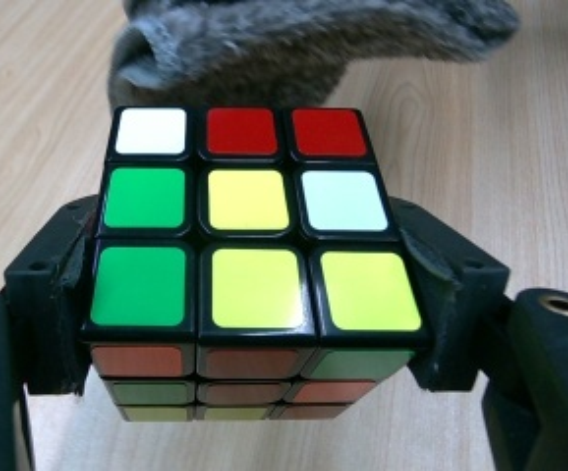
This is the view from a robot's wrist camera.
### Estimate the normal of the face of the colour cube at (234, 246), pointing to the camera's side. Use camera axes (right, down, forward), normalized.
[0.10, -0.55, -0.83]

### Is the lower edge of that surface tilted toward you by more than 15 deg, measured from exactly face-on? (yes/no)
yes

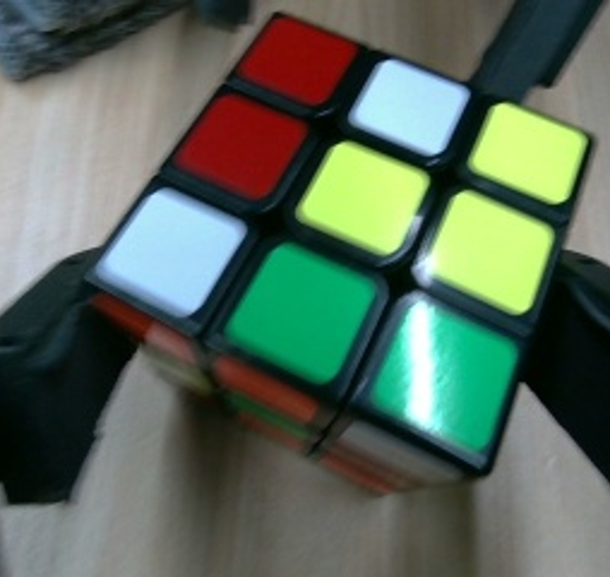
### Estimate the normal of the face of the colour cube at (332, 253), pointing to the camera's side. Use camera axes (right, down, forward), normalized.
[0.07, -0.34, -0.94]

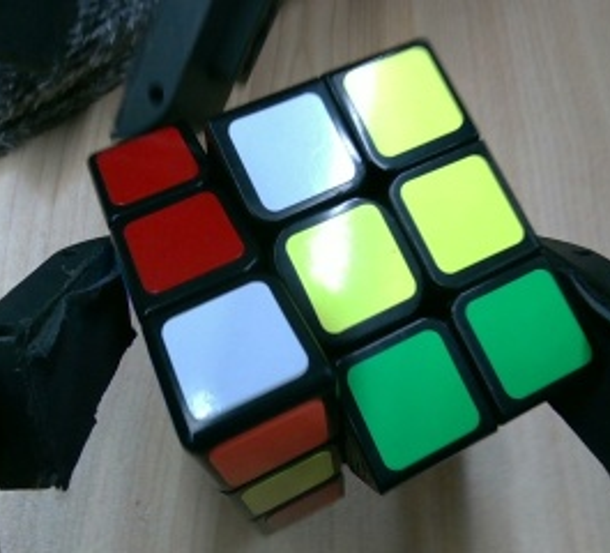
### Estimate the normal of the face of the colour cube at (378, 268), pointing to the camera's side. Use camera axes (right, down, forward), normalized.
[0.15, -0.17, -0.97]

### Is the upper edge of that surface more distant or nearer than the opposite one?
more distant

